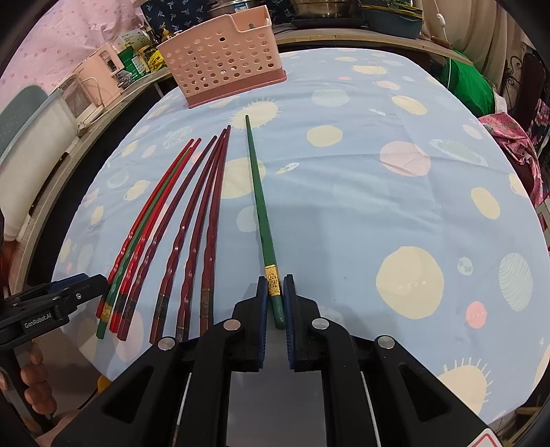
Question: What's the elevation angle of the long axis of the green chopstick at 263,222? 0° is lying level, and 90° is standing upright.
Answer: 1 degree

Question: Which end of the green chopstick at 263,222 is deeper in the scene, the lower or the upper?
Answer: the upper end

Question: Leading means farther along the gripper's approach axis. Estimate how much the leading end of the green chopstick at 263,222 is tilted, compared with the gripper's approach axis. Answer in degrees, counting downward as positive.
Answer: -42

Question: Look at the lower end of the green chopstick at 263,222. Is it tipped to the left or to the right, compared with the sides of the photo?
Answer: to the right

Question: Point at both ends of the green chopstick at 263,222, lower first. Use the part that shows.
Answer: 281,329 and 247,115

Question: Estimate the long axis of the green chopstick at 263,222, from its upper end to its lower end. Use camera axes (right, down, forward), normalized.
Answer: [0.16, 0.81, -0.57]

